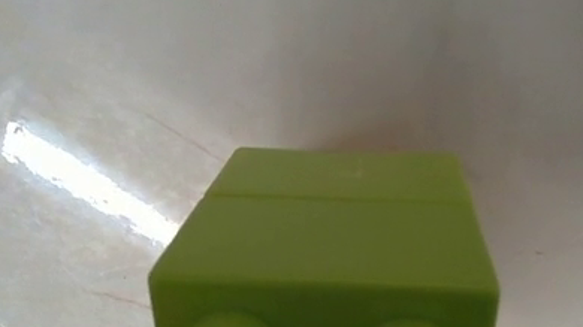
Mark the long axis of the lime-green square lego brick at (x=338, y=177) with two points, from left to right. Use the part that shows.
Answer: (x=208, y=176) and (x=469, y=179)
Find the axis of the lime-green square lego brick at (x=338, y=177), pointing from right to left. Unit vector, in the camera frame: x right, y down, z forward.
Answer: [-1.00, -0.01, 0.08]
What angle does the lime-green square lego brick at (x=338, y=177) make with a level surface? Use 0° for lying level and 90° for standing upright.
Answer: 3°
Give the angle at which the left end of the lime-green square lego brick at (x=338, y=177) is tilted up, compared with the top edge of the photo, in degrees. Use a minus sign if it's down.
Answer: 1
